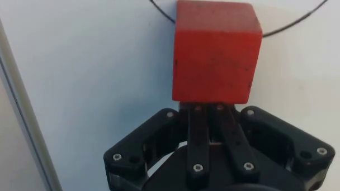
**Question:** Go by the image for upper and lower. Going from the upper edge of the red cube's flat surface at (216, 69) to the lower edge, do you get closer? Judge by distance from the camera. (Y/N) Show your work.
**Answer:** Normal (right, down, forward): [-0.05, 0.56, -0.83]
Result: N

